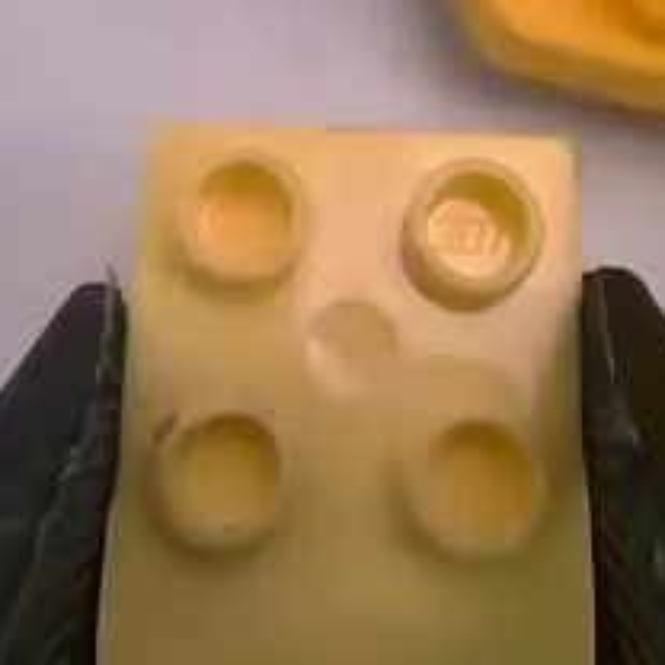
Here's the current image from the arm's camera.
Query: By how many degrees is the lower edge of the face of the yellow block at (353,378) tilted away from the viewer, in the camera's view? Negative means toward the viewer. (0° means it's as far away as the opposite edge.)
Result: -1
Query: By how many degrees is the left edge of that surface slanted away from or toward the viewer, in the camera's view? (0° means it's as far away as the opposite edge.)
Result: Toward by 2°
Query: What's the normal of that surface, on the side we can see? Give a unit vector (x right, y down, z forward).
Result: [0.01, -0.06, -1.00]
